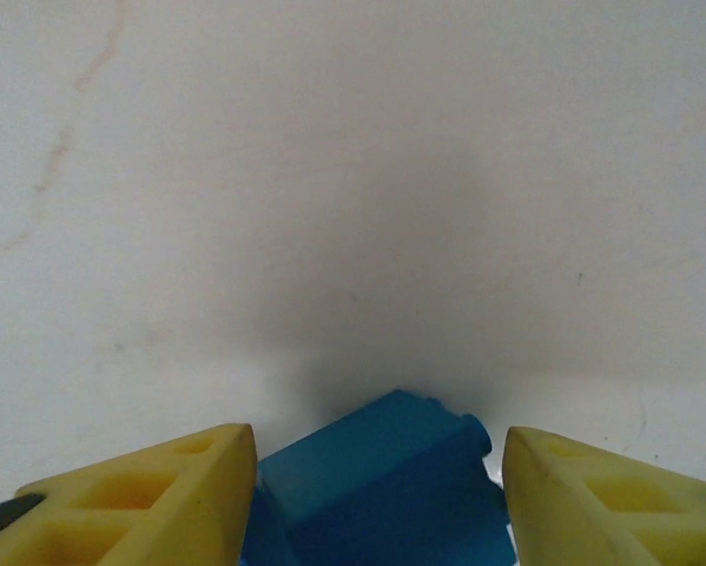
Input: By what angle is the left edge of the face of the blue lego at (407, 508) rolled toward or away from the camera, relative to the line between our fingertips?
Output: 15 degrees toward
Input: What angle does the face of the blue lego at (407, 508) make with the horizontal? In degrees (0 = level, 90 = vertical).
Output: 25 degrees
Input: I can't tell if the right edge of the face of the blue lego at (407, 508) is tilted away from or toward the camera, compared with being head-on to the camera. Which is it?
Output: Away
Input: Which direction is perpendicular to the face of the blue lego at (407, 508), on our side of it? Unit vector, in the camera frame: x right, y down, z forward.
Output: [0.21, -0.07, -0.97]
